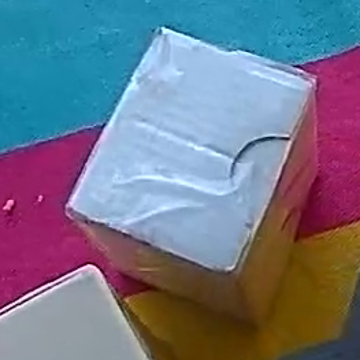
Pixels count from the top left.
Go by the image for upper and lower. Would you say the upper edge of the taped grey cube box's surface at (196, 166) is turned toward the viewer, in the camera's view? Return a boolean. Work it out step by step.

Normal (right, down, forward): [-0.16, -0.38, -0.91]
Result: false

